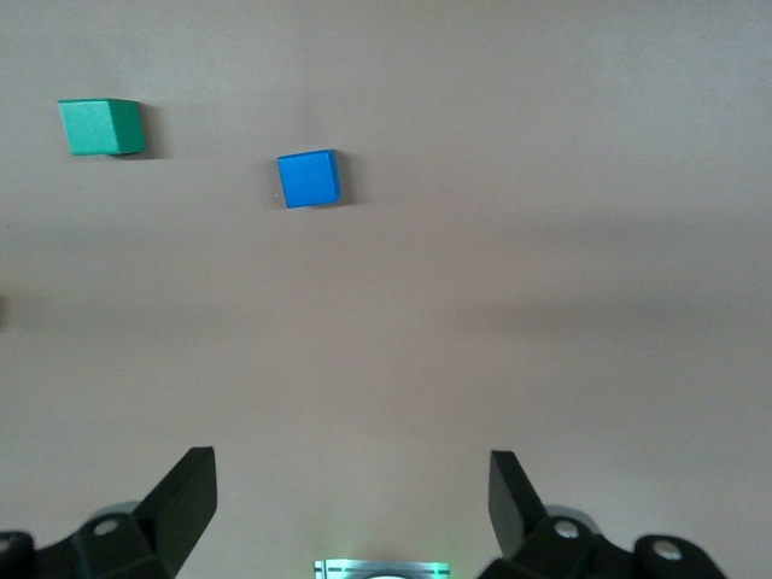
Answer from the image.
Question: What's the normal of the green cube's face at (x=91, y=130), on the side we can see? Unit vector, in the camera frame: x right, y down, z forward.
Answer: [-0.04, 0.30, -0.95]

